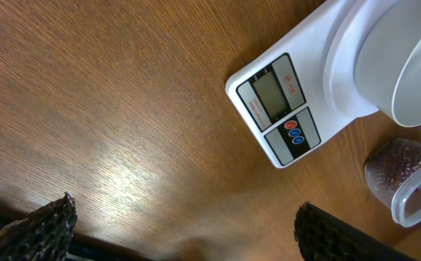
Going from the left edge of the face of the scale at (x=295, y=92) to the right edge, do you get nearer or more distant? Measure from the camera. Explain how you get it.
Normal (right, down, forward): x=0.33, y=0.55, z=-0.77
Result: More distant
